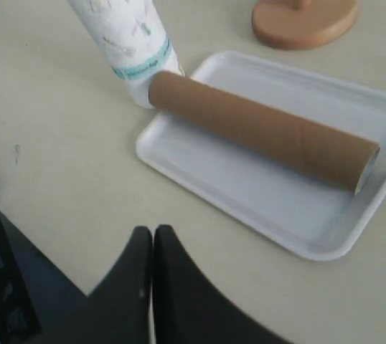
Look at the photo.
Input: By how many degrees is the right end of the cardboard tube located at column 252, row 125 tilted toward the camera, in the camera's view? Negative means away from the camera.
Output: 30
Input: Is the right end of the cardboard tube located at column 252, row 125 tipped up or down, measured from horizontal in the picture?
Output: Down
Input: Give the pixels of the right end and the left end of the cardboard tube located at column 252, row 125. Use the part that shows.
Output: column 370, row 172 and column 150, row 84
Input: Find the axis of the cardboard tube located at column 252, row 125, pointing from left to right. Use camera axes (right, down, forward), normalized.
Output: x=0.74, y=0.42, z=-0.53
